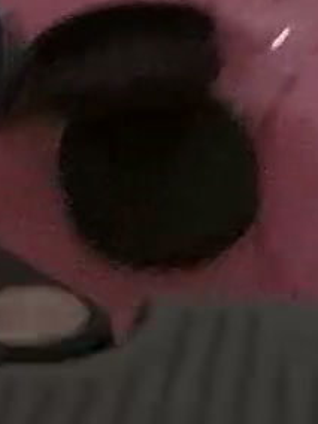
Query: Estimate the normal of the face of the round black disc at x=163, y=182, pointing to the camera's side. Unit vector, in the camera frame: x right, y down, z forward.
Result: x=-0.20, y=-0.31, z=-0.93
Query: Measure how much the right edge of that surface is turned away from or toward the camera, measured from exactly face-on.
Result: 12 deg toward
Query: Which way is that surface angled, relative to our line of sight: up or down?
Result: up
